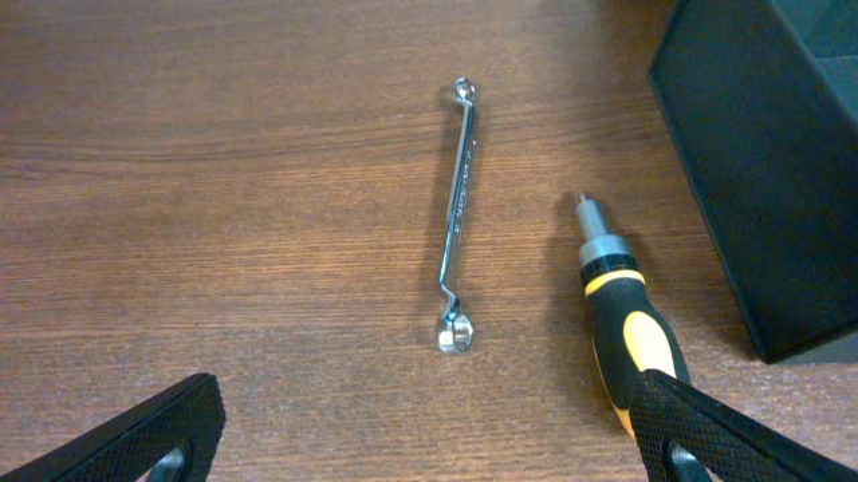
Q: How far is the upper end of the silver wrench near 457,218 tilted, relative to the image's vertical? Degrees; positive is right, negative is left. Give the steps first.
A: Ends: upper 472,78; lower 442,352
Result: 6
